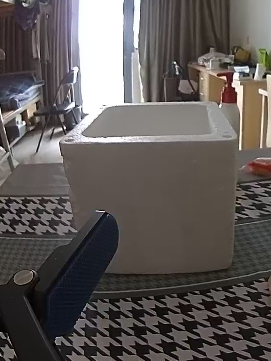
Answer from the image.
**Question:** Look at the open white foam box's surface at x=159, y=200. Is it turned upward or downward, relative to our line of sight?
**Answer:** down

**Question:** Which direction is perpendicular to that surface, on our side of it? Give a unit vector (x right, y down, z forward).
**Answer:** [-0.11, 0.44, -0.89]

